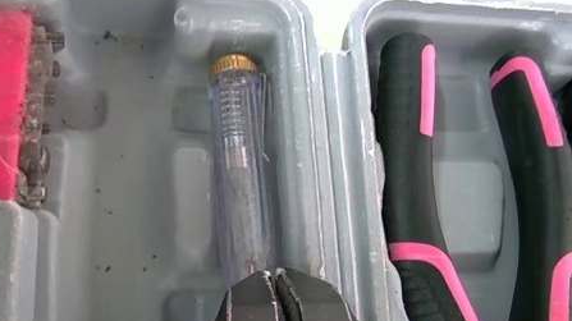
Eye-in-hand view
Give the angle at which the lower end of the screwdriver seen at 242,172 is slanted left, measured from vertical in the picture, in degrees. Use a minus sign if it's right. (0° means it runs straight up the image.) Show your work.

Ends: lower 248,282; upper 235,54
Result: -3

